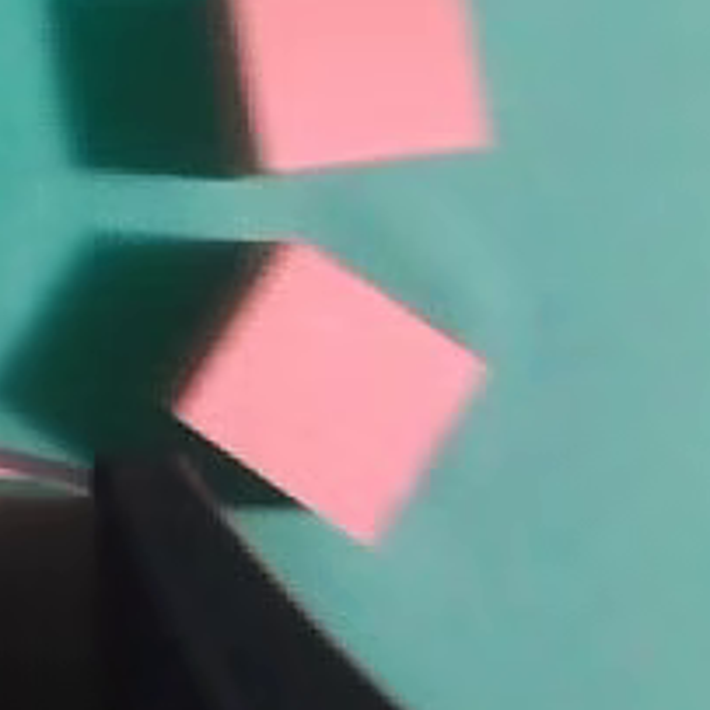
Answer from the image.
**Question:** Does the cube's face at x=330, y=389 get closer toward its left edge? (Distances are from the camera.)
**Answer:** Yes.

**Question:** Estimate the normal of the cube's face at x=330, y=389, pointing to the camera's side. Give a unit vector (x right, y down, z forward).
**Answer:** x=0.20, y=0.03, z=-0.98

